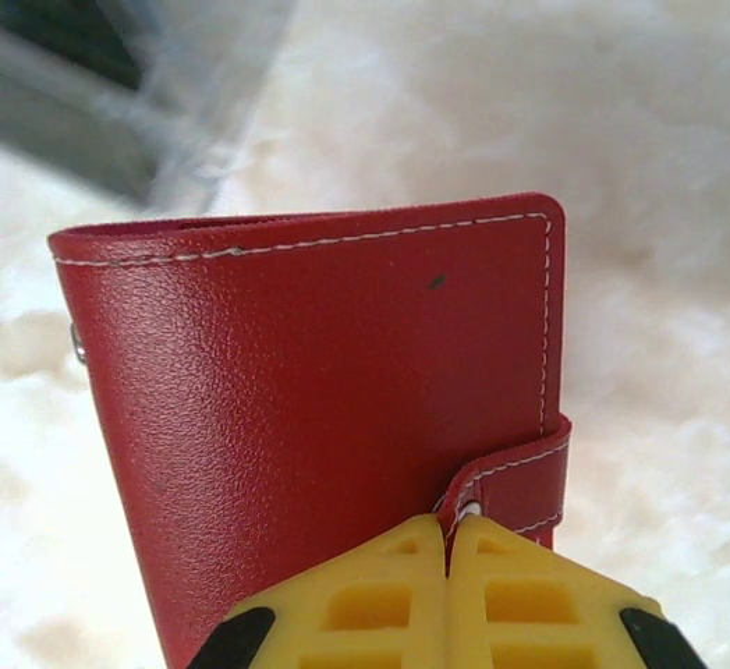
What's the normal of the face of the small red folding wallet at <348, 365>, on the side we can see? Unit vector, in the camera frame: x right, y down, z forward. x=0.26, y=0.28, z=-0.93
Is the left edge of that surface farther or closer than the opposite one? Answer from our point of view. Closer.
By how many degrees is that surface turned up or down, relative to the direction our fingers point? 7 degrees up.
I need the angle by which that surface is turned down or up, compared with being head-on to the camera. 20 degrees down.
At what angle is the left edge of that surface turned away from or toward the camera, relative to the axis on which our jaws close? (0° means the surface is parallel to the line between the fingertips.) 23 degrees toward.
